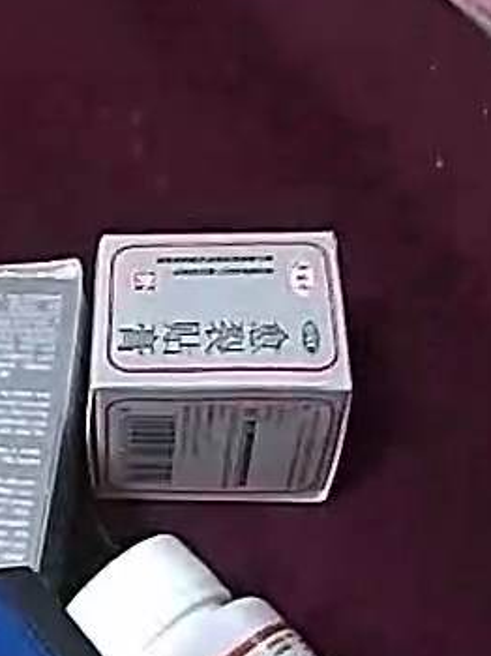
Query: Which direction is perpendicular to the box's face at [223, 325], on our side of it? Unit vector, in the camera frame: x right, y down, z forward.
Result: x=0.01, y=-0.62, z=-0.78
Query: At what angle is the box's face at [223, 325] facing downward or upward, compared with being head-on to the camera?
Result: Upward by 39 deg.
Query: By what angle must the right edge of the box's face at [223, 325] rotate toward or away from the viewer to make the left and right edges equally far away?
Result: 0 deg.
